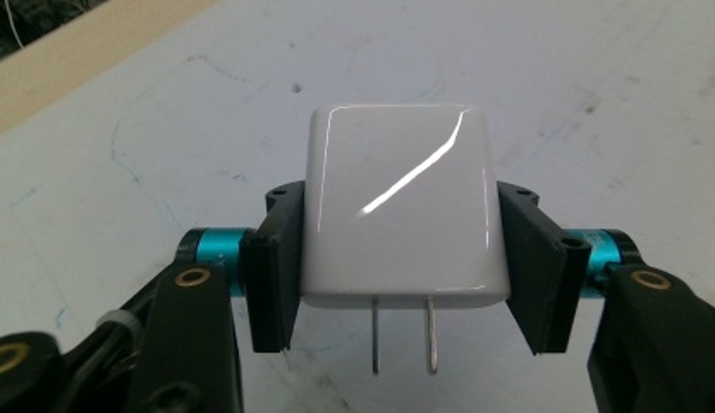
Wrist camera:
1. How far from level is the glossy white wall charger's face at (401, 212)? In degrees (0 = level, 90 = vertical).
6 deg
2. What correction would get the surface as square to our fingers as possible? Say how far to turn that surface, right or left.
Turn it right by 2 deg
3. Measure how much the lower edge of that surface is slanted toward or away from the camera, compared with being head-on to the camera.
Toward by 19 deg
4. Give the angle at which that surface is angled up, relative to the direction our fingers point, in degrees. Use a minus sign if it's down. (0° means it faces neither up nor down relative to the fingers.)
38
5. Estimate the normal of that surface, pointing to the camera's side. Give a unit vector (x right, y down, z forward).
x=-0.05, y=-0.35, z=-0.94
